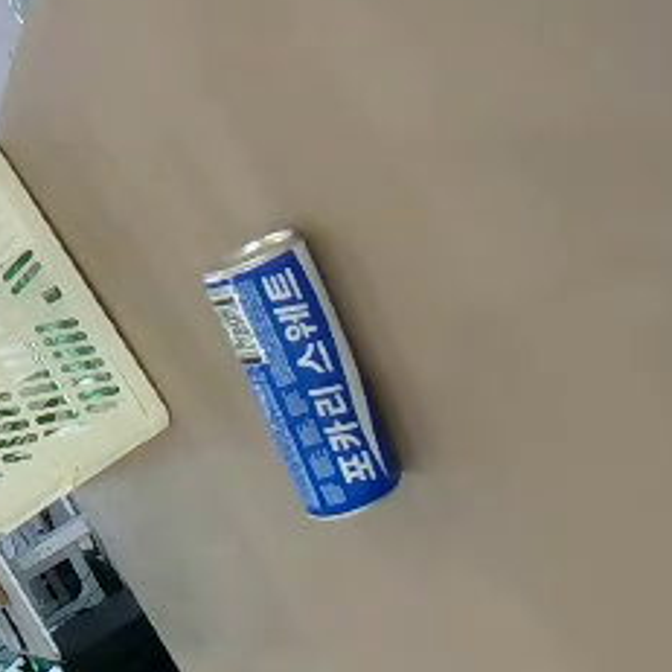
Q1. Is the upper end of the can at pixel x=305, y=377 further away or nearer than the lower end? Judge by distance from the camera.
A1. Nearer

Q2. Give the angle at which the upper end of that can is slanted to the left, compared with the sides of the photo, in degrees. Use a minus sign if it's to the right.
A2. 22

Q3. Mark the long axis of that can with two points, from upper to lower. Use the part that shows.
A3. x=248, y=244 and x=357, y=511

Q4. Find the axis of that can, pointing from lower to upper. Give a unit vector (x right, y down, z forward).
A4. x=-0.36, y=-0.91, z=-0.23

